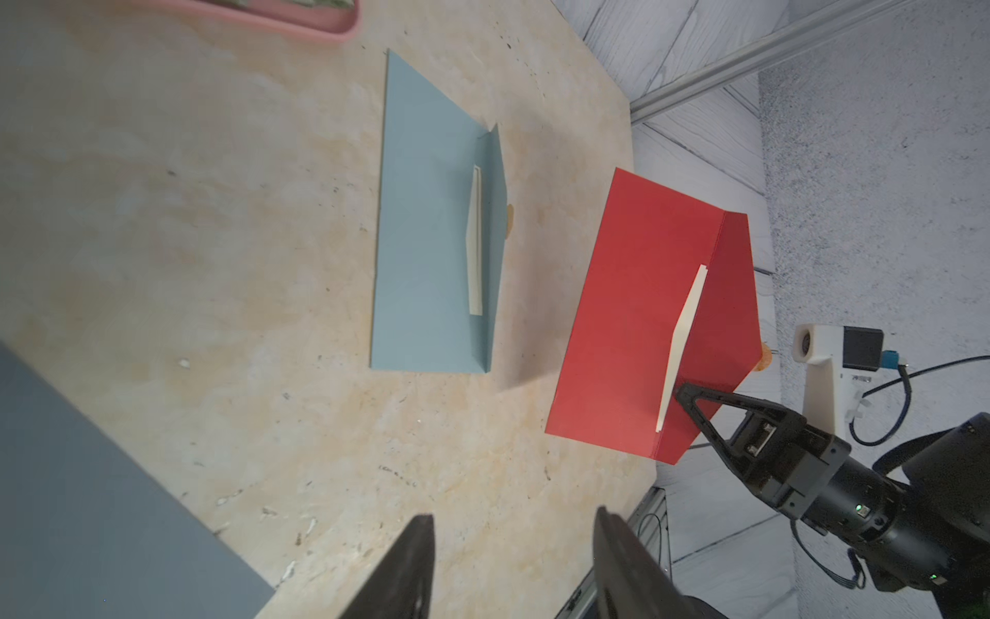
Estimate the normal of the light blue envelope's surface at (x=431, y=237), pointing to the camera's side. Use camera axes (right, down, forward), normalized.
x=0.76, y=-0.08, z=-0.65
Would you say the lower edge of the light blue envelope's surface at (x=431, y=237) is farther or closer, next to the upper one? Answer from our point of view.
Closer.
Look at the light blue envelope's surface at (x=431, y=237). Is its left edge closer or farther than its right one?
Closer.
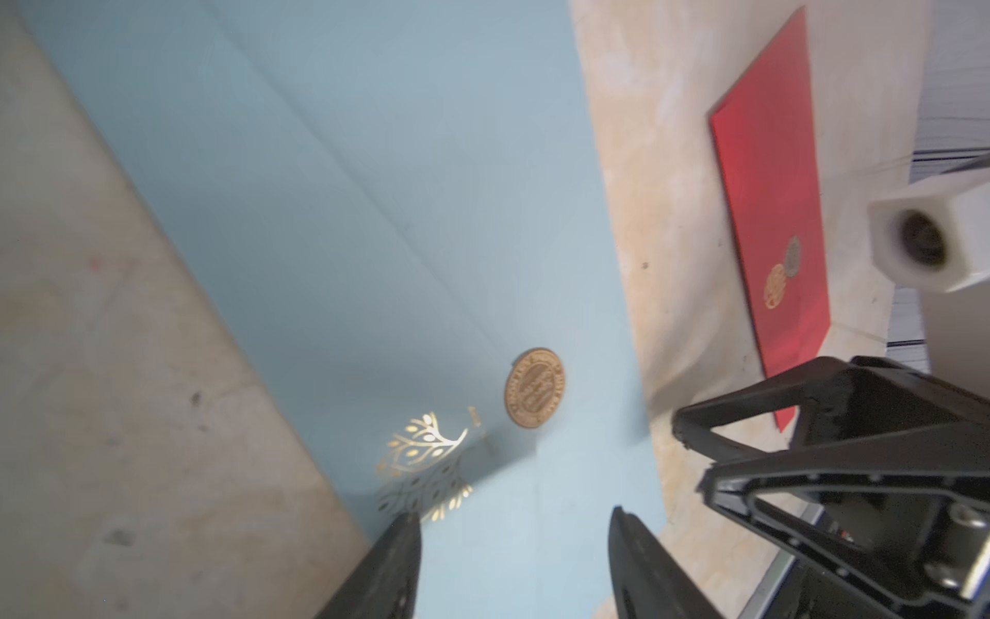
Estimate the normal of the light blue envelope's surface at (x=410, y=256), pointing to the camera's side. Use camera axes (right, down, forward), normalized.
x=0.53, y=0.12, z=-0.84
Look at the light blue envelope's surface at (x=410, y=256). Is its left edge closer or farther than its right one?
Closer.
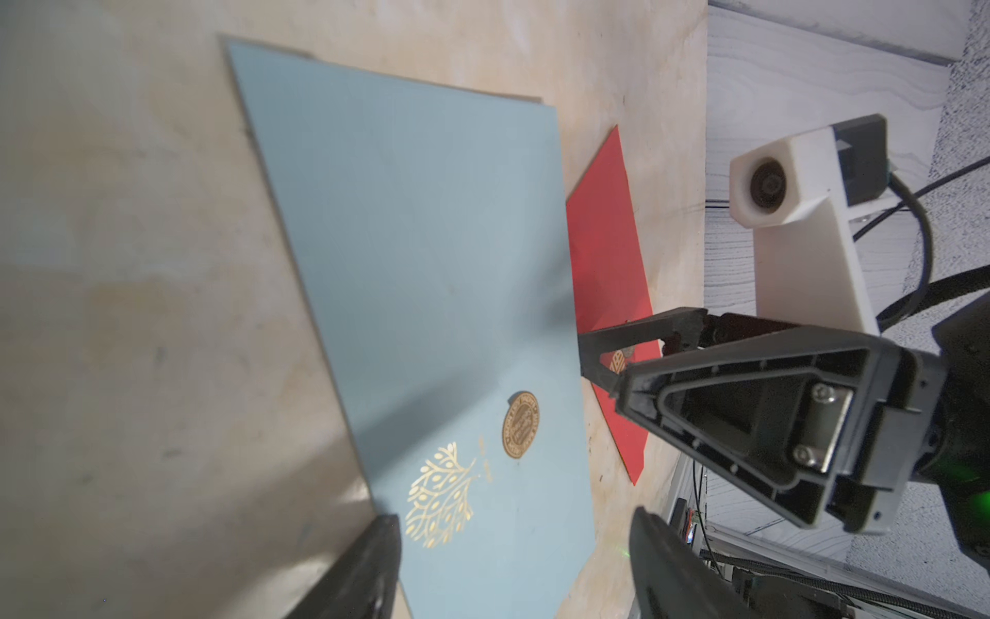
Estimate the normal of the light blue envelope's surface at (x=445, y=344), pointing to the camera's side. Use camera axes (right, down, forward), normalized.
x=0.77, y=0.06, z=-0.64
